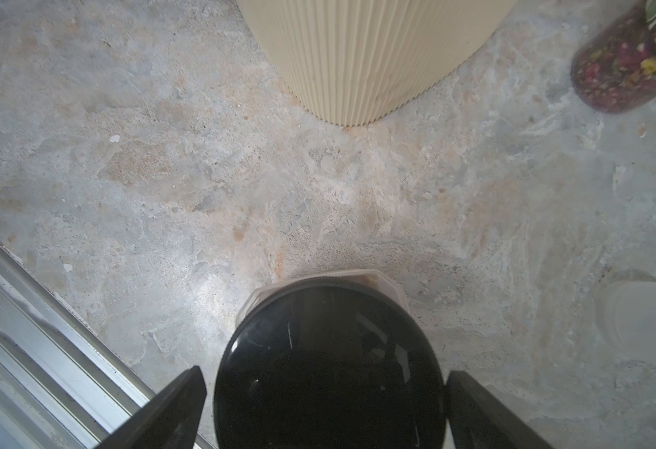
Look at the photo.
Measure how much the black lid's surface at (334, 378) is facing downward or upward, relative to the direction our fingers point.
27° up
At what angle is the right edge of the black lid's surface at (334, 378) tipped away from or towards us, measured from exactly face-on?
1° towards
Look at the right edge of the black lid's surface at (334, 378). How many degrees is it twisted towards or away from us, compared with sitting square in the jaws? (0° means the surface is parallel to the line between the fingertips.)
3° towards
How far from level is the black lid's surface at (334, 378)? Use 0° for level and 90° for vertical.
5°
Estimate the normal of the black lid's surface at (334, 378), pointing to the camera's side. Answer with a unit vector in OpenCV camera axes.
[-0.03, -0.06, -1.00]
